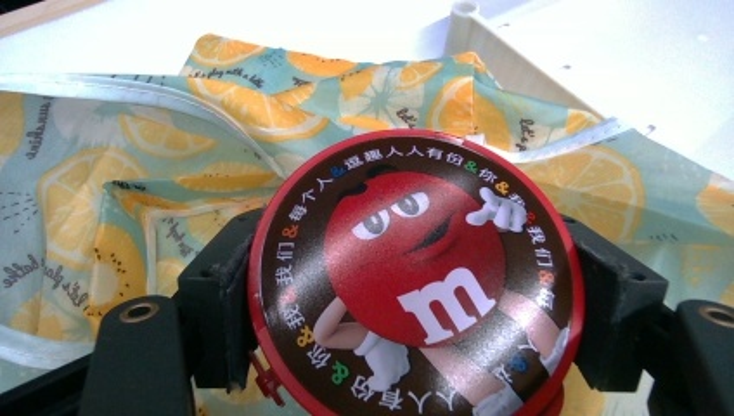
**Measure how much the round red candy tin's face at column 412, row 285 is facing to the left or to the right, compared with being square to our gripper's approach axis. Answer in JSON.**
{"direction": "right", "degrees": 4}

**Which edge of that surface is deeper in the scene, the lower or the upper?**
upper

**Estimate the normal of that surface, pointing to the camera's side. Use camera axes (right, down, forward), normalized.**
[0.05, -0.41, -0.91]

